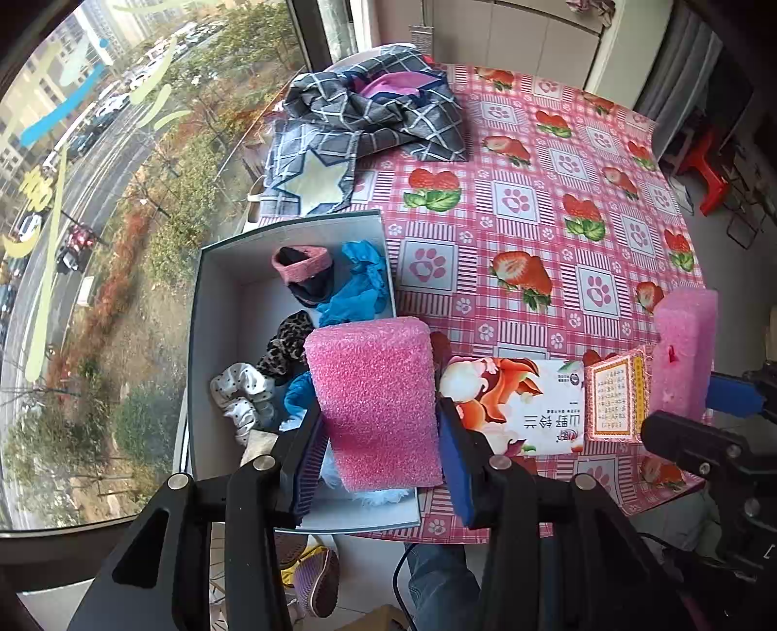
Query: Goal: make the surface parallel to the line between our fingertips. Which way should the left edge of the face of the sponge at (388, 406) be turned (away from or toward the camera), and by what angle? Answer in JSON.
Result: {"turn": "toward", "degrees": 2}
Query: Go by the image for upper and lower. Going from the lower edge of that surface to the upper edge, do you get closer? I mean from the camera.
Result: Yep.
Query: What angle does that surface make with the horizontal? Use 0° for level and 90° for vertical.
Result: 26 degrees.
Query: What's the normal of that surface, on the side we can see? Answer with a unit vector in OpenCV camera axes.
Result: x=0.01, y=0.11, z=-0.99
